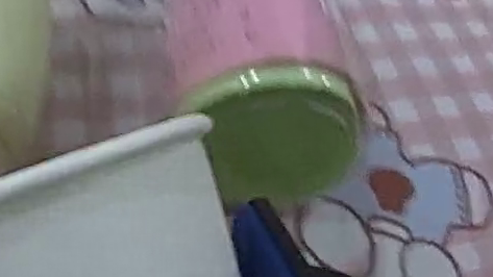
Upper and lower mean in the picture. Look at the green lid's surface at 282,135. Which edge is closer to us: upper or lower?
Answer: Upper.
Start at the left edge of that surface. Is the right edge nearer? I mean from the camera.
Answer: No.
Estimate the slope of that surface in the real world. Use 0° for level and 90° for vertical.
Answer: 85°.
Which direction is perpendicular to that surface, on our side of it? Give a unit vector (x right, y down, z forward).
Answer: [0.10, 0.73, -0.67]
